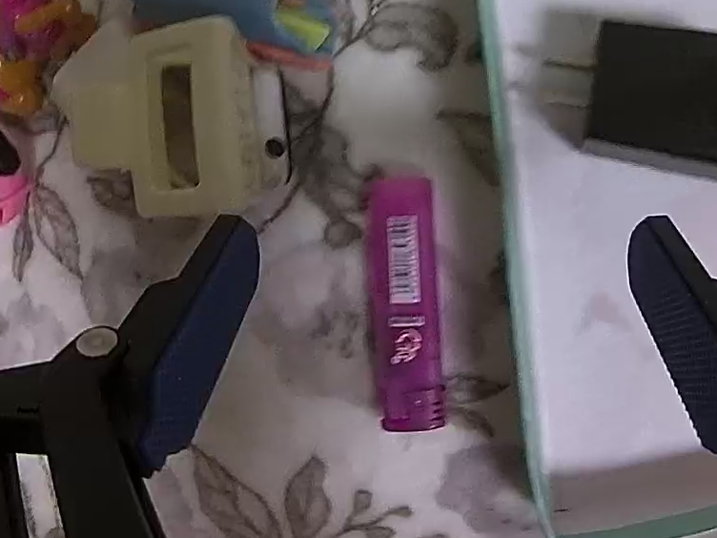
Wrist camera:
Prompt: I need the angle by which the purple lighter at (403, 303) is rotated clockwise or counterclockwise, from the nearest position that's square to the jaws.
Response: 3 degrees CCW

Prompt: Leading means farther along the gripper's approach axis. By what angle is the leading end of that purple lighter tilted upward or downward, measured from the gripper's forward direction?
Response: 56 degrees up

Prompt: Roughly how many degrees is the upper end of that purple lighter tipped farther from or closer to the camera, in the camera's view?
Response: 4 degrees closer

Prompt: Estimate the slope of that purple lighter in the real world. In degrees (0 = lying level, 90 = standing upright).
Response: 1 degree

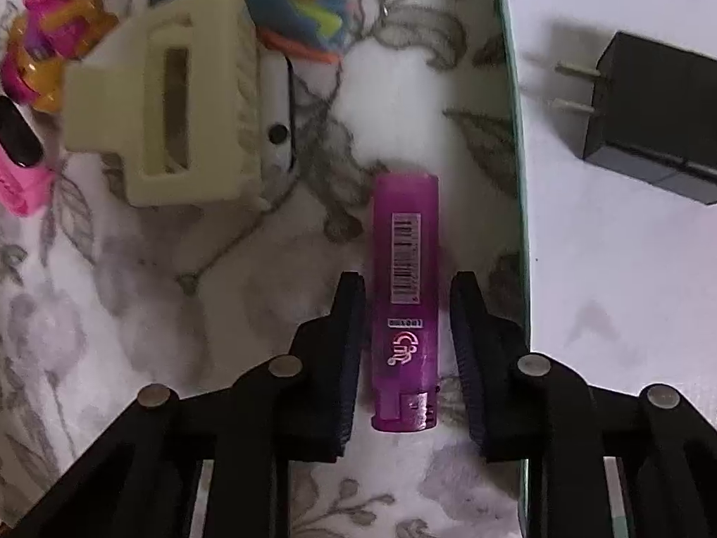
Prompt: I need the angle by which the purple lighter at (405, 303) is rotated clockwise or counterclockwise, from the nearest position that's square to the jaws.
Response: 1 degree CCW

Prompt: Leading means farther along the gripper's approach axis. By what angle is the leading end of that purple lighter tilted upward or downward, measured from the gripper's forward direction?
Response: 67 degrees up

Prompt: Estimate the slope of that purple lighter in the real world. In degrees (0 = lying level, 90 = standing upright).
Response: 1 degree

